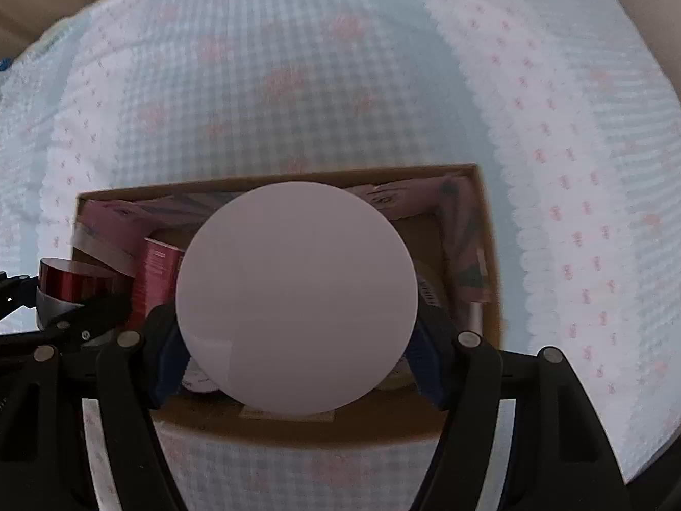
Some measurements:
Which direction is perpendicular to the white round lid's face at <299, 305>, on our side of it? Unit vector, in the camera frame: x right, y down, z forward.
(0.09, -0.11, -0.99)

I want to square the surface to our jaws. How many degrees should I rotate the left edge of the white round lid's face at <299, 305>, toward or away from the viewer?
Turn it 3 degrees toward the viewer

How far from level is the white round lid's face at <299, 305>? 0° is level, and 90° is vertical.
9 degrees

